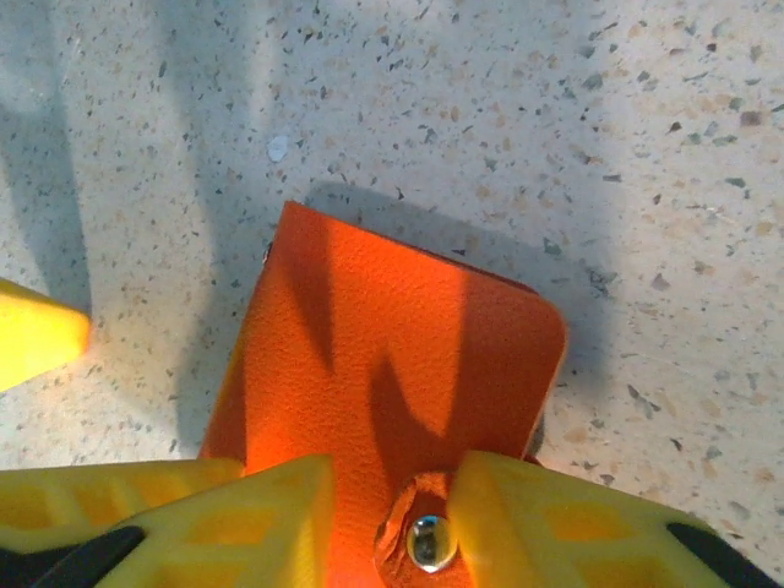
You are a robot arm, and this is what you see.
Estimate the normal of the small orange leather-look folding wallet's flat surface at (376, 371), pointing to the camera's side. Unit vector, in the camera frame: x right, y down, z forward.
(-0.41, -0.08, -0.91)
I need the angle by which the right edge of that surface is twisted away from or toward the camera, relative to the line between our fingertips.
Toward by 23 deg.
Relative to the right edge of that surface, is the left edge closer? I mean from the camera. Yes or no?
No.
